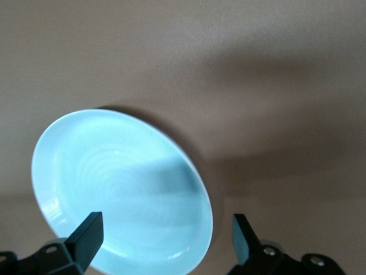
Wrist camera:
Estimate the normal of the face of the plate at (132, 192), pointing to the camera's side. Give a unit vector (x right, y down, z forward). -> (-0.29, 0.32, -0.90)
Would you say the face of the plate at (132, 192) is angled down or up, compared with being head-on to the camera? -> down
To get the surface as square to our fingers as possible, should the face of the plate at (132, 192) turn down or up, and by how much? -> turn it 13 degrees up
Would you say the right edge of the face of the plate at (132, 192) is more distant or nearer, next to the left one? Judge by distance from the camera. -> nearer
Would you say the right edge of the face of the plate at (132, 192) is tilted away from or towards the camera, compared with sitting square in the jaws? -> towards
